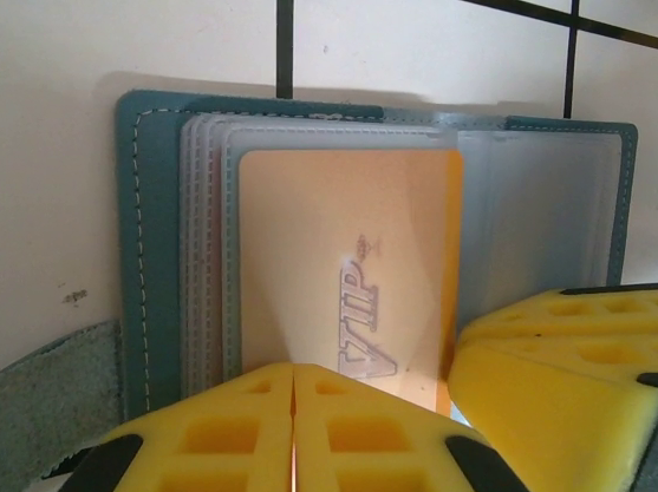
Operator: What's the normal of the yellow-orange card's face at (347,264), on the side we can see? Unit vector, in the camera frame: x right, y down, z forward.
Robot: (0.47, 0.16, -0.87)
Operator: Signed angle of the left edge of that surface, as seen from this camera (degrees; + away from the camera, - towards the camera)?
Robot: -31
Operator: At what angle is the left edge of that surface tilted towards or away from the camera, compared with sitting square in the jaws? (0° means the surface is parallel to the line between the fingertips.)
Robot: Towards by 24 degrees
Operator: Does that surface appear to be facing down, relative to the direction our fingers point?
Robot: No
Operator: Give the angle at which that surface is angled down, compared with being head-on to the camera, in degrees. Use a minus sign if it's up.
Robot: 13
